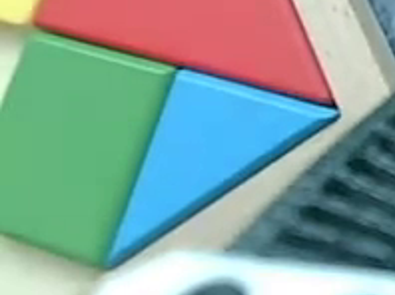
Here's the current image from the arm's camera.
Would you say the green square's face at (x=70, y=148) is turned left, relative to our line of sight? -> yep
